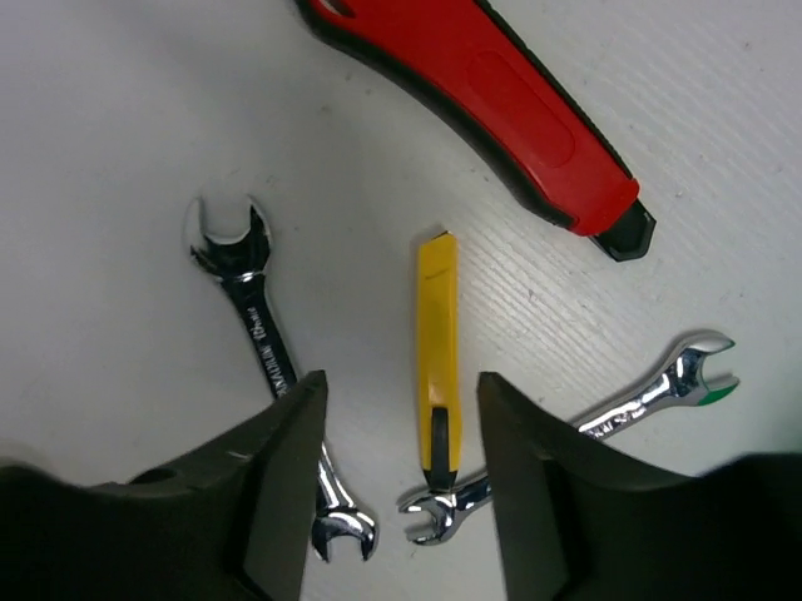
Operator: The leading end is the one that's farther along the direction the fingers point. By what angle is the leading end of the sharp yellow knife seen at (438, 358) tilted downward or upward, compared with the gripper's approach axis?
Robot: up by 55 degrees
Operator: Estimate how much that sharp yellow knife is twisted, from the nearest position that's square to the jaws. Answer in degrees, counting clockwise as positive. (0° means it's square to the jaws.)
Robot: -3
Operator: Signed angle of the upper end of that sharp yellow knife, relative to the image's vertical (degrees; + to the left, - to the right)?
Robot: 2
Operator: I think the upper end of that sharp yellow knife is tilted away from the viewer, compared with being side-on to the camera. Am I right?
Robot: no
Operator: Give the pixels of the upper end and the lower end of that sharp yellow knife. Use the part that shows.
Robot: (433, 233) and (442, 490)
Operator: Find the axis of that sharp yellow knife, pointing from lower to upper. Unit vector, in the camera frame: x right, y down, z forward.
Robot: [-0.05, -0.97, -0.22]
